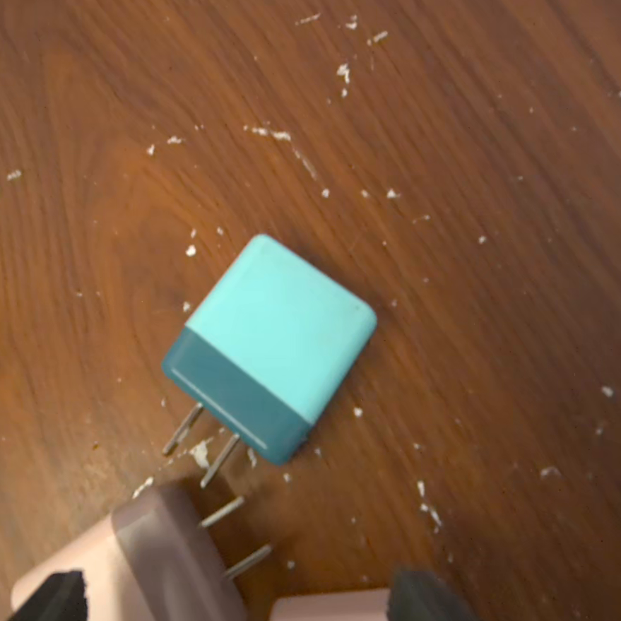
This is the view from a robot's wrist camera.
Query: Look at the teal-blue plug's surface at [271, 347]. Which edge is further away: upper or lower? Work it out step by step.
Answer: Normal (right, down, forward): x=0.10, y=-0.26, z=-0.96
Result: the upper edge
